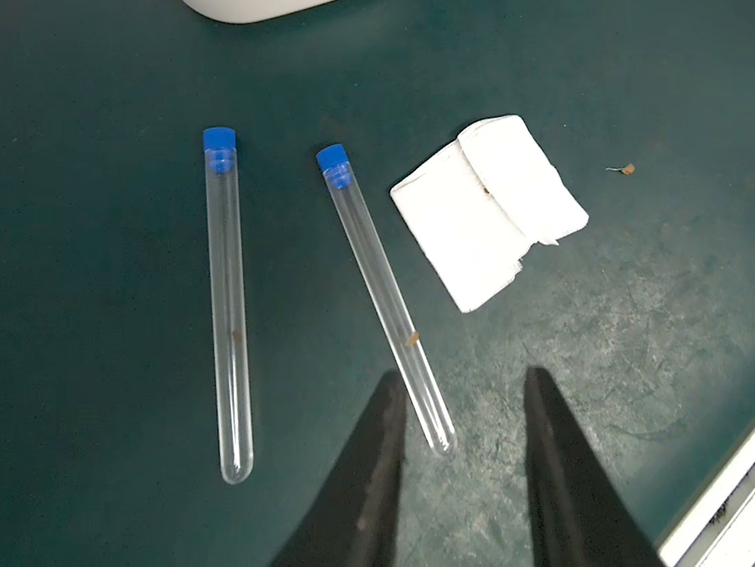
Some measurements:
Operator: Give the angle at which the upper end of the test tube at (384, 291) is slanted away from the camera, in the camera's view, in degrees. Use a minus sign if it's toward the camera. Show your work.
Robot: Ends: upper (327, 147); lower (448, 455)
Axis, lower to upper (right, down, forward): [-0.41, -0.91, -0.01]
Result: -2
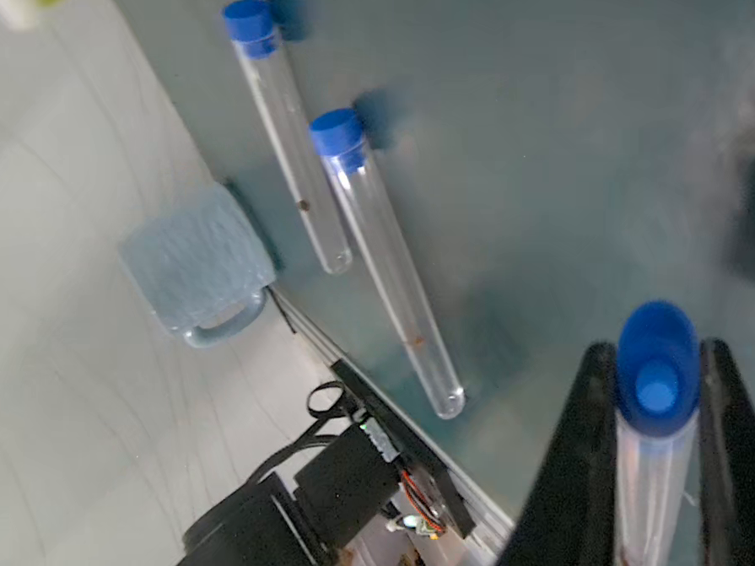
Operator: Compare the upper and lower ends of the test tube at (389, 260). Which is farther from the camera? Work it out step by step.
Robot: Ends: upper (327, 112); lower (454, 416)
Axis, lower to upper (right, down, forward): [-0.35, -0.68, -0.64]
Result: the lower end
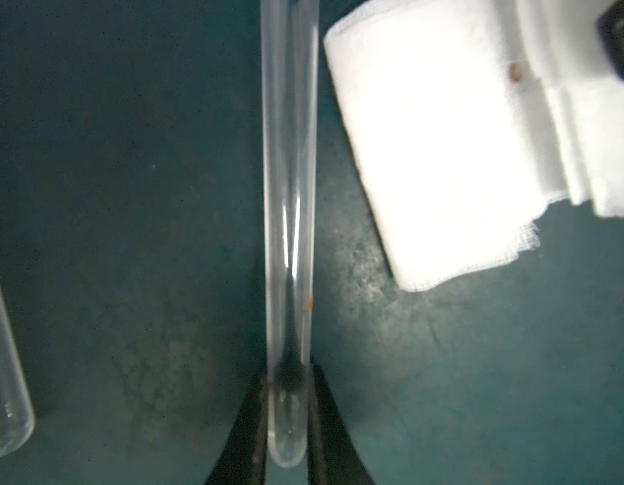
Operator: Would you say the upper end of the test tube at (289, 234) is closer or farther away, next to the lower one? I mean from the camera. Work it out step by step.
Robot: Ends: upper (293, 0); lower (284, 467)
Axis, lower to upper (right, down, forward): [0.03, -0.98, -0.20]
Result: closer
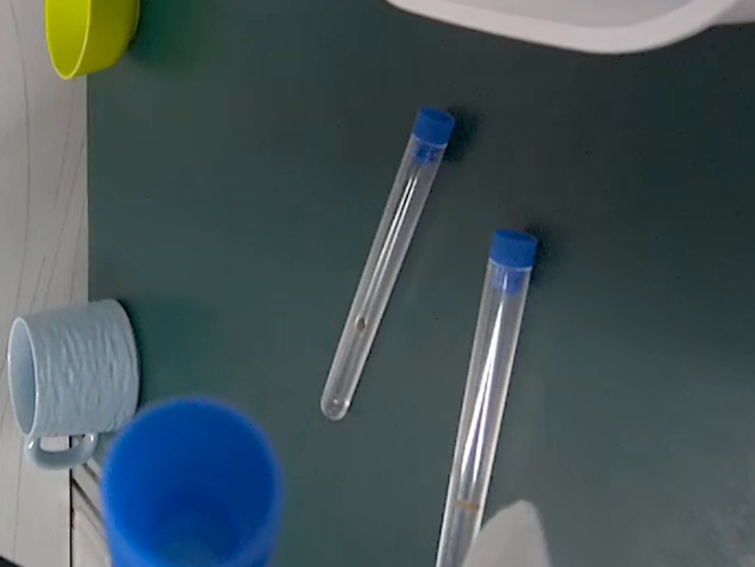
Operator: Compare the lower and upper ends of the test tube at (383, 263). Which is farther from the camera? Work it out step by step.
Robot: Ends: upper (439, 109); lower (327, 418)
Axis, lower to upper (right, down, forward): [0.31, -0.79, -0.52]
Result: the lower end
